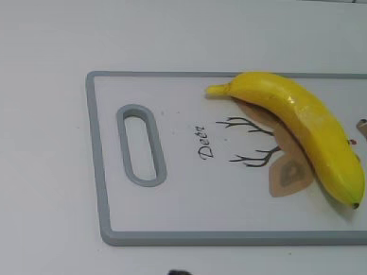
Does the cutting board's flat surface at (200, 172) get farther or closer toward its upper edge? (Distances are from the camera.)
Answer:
farther
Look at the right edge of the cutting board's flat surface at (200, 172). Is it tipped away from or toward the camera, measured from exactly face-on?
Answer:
away from the camera
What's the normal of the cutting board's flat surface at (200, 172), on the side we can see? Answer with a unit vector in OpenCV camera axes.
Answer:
(0.22, -0.70, -0.68)
